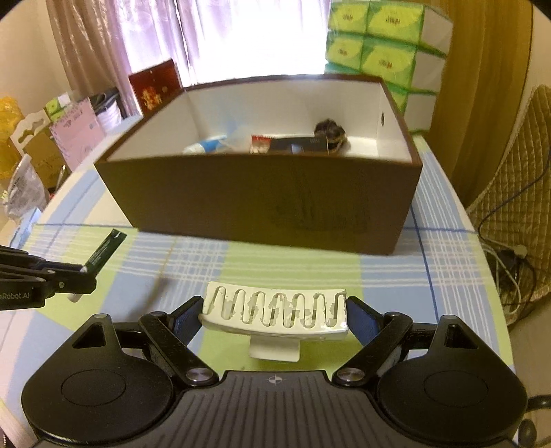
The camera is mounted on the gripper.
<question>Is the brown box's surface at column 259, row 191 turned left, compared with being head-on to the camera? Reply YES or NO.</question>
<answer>YES</answer>
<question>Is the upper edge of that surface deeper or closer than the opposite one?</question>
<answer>closer</answer>
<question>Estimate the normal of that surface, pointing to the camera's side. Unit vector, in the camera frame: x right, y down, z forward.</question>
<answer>(-0.21, 0.74, -0.63)</answer>
